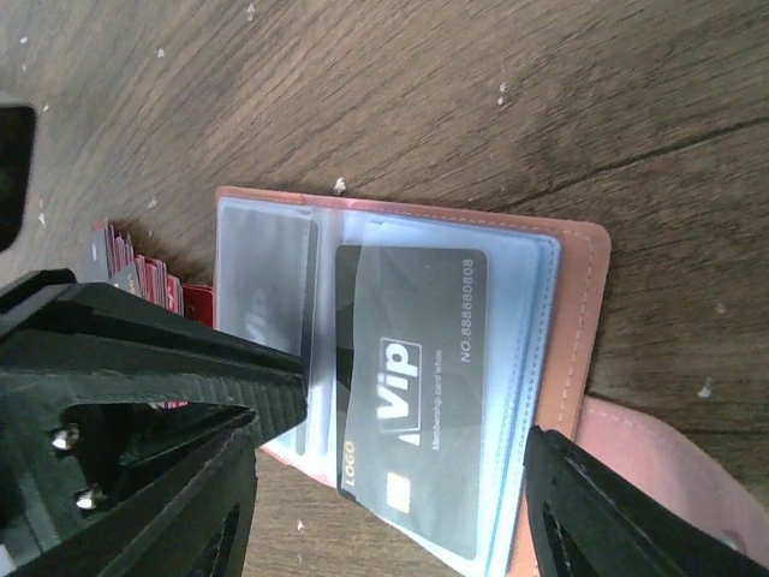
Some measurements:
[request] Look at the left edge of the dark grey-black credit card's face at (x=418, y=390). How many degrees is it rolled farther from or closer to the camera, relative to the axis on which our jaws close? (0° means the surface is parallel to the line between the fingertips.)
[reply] 37 degrees farther
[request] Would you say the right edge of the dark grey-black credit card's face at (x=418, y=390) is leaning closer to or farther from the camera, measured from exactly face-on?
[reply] closer
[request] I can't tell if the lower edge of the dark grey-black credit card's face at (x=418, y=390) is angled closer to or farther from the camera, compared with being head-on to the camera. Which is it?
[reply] farther
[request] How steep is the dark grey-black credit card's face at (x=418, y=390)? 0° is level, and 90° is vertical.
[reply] 2 degrees
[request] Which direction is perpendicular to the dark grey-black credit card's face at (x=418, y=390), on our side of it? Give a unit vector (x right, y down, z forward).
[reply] [-0.61, 0.08, -0.79]
